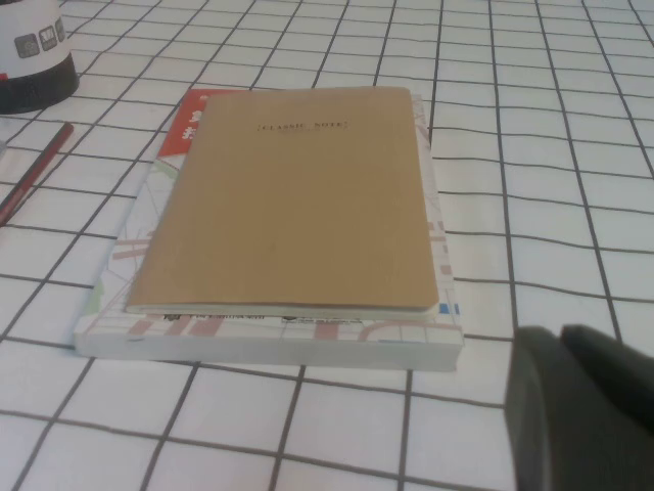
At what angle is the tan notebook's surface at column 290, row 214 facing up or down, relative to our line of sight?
53 deg up
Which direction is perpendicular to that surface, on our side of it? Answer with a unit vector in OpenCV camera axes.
x=-0.03, y=-0.76, z=-0.65
